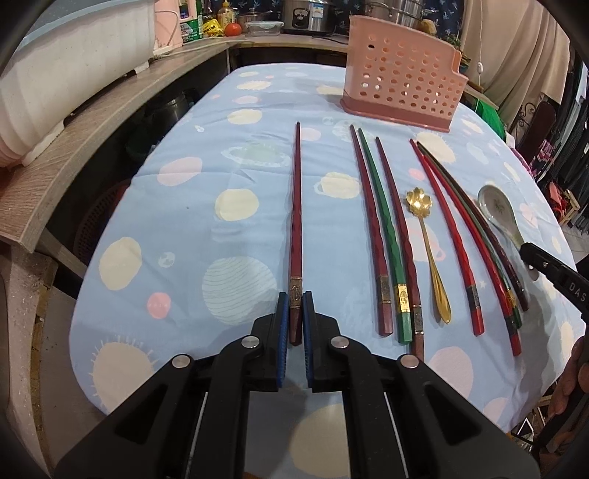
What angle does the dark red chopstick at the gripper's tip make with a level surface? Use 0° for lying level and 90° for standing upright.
2 degrees.
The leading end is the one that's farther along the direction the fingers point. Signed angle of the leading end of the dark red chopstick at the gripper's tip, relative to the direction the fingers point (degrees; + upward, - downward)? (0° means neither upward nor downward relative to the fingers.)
40
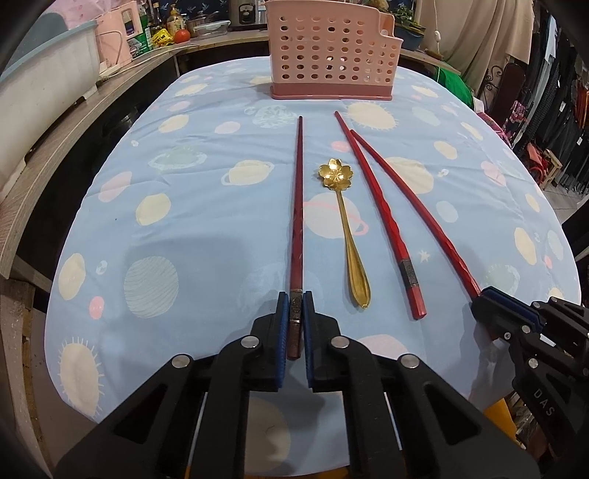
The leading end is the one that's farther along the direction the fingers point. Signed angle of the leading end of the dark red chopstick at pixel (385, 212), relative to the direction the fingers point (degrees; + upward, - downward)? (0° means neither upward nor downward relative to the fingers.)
43
